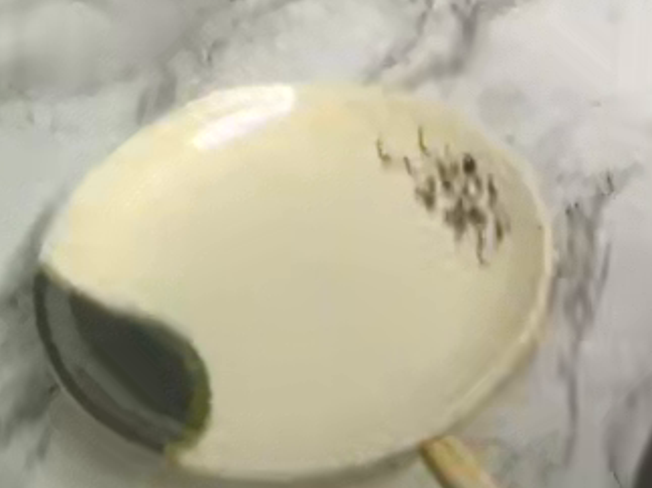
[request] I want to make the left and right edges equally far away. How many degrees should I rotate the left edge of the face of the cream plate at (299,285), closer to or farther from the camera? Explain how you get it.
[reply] Normal (right, down, forward): (0.09, -0.69, -0.72)
Result: turn it 6 degrees farther from the camera
